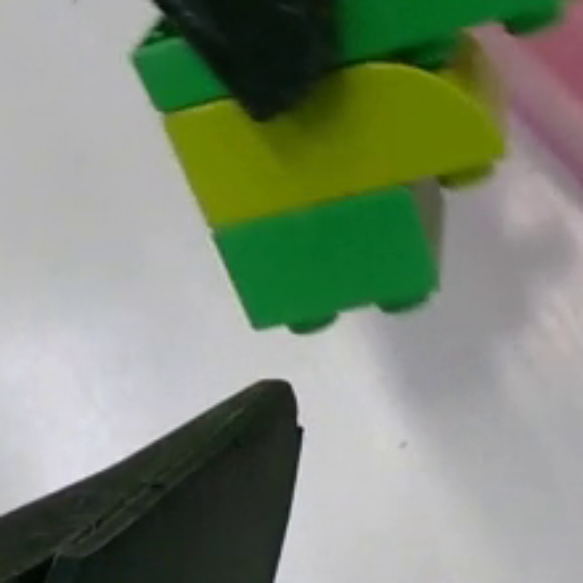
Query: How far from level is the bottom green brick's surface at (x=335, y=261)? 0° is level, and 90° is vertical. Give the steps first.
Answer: Normal (right, down, forward): (-0.18, 0.51, -0.84)
Up: (-0.25, -0.09, -0.96)
Result: 36 degrees
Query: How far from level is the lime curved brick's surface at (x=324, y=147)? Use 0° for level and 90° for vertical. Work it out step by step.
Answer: Normal (right, down, forward): (-0.19, 0.52, -0.83)
Up: (-0.25, -0.09, -0.96)
Result: 37 degrees
